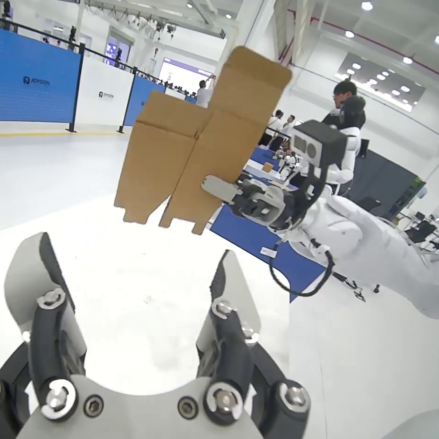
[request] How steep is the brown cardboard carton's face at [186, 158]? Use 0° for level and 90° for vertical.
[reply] 87 degrees.
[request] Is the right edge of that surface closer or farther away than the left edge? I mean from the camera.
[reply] Farther away.
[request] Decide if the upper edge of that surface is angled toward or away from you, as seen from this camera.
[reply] Toward me.
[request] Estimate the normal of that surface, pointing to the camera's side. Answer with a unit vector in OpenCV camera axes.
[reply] (0.32, 0.58, -0.75)
